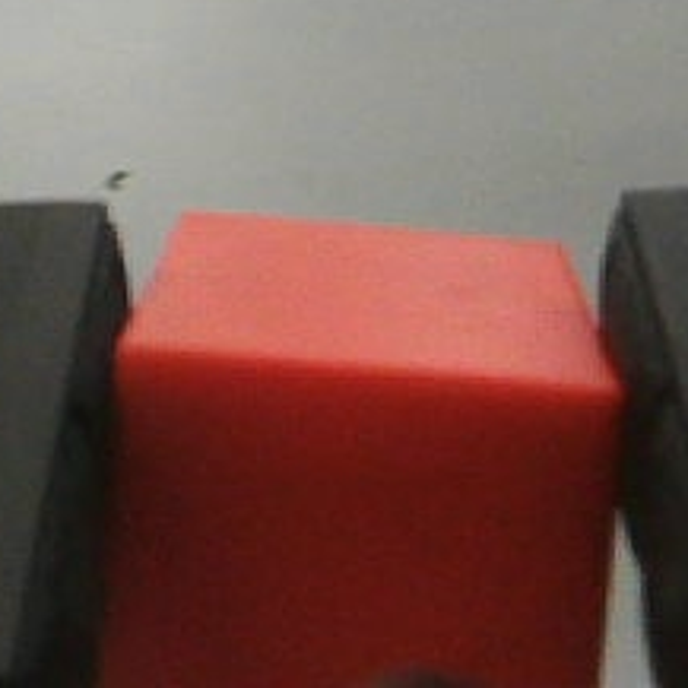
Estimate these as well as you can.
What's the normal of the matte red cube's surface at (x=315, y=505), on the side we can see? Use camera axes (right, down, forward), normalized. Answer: (-0.06, 0.50, -0.87)
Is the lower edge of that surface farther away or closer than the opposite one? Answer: farther away
